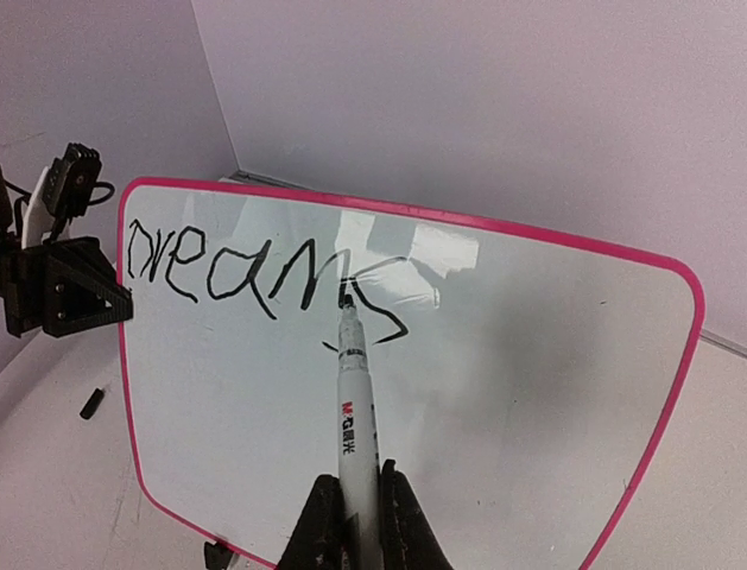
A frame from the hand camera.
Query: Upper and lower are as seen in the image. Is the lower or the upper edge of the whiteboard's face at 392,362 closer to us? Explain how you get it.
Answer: Normal (right, down, forward): (-0.30, 0.16, -0.94)
Result: upper
